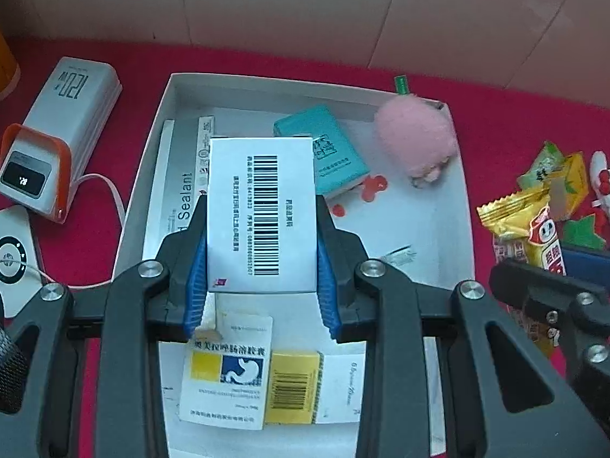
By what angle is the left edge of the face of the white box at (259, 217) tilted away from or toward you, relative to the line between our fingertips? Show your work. Normal (right, down, forward): (0.10, 0.00, -1.00)
Line between the fingertips: (0.99, -0.02, 0.14)
Result: 2 degrees away
